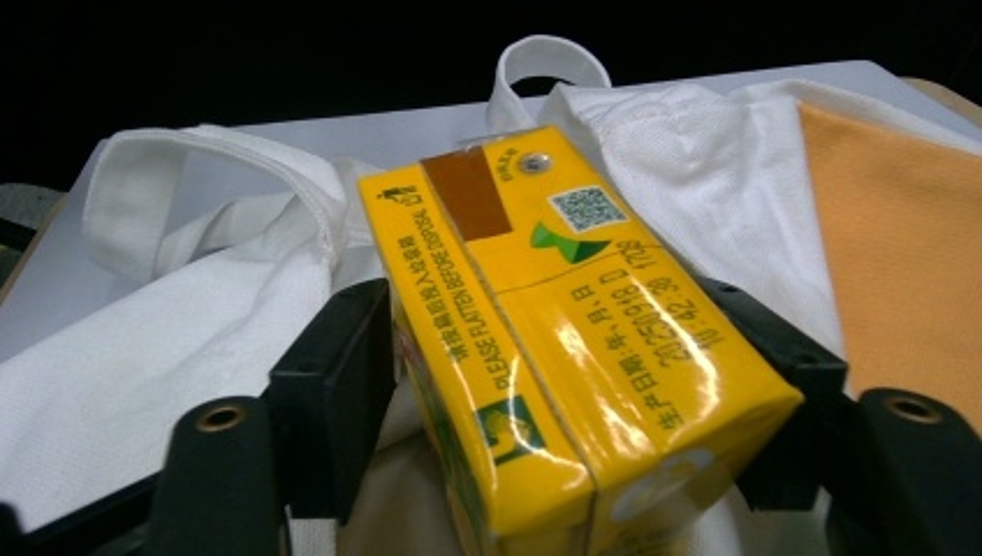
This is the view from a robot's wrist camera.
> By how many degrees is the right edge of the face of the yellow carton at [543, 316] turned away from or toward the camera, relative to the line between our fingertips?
toward by 3 deg
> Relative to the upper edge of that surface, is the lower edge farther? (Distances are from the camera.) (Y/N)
N
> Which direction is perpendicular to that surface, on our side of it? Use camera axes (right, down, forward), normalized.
(-0.05, -0.64, -0.76)
